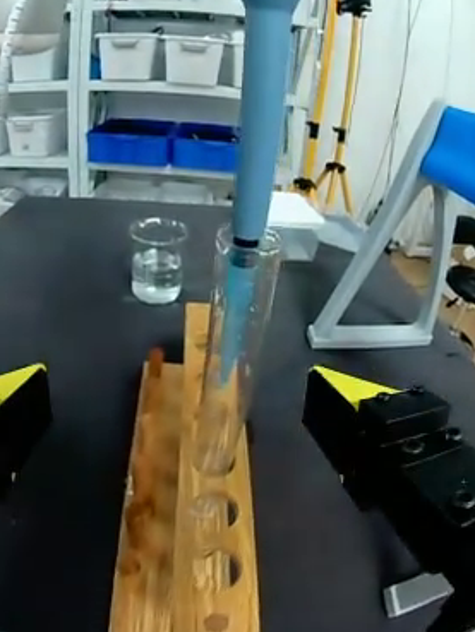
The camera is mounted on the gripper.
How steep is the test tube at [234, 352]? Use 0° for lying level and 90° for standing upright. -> 88°
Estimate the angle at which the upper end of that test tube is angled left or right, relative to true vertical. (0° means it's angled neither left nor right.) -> Left by 2°
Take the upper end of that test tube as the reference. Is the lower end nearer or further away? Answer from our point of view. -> Further away
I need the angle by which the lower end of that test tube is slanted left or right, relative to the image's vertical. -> Left by 10°
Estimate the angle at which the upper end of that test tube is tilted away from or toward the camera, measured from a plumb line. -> Away by 2°
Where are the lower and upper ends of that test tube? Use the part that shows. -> [210, 475] and [253, 228]
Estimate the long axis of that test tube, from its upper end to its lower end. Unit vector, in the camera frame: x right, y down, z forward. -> (-0.12, 0.80, 0.59)
